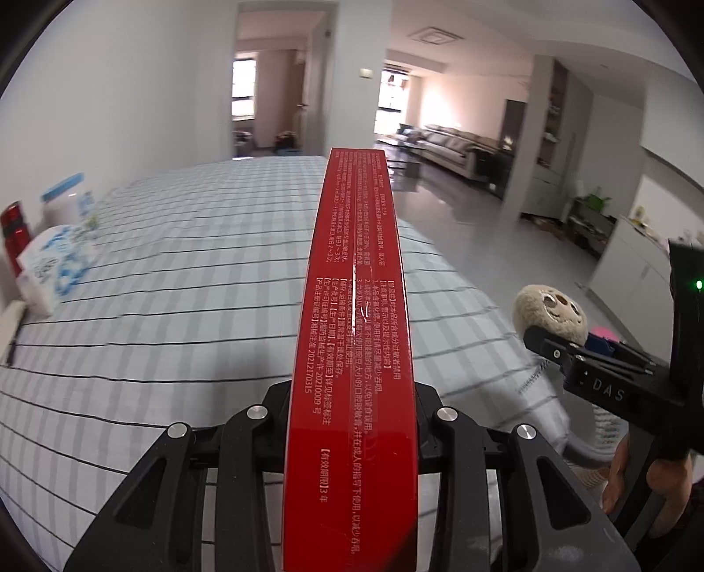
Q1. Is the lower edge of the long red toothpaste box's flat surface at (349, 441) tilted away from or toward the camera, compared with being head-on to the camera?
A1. toward

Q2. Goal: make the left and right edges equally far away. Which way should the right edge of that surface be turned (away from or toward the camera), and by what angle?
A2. turn it 1° toward the camera

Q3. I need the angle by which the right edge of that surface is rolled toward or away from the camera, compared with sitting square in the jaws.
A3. 0°

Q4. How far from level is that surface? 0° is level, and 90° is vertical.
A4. 12°

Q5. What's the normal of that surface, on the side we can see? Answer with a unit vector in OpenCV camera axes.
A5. x=0.02, y=-0.66, z=-0.75

